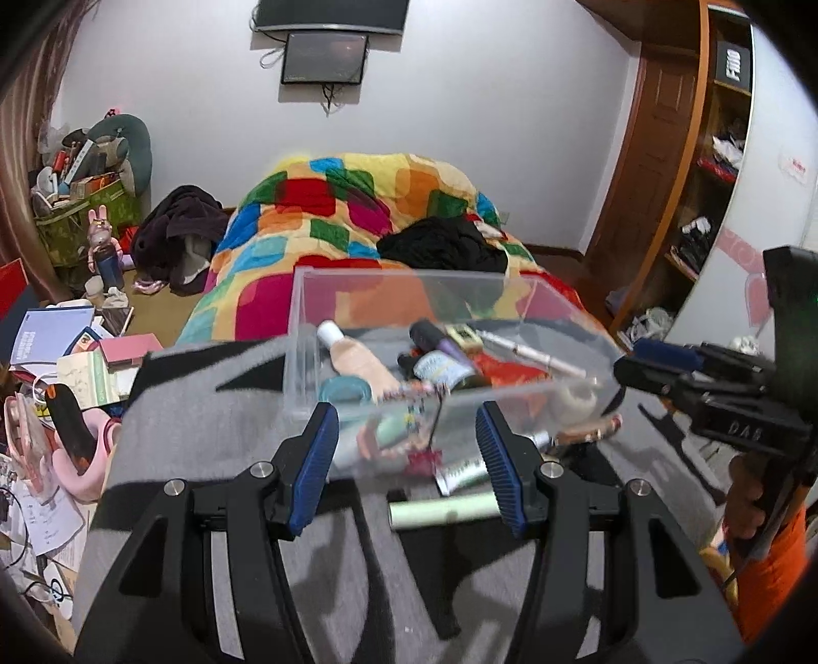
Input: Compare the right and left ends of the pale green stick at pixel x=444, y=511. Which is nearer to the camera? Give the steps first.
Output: Ends: right x=498, y=502; left x=389, y=518
Axis, left to right (right, down, forward): x=0.97, y=0.04, z=0.26
Result: the left end
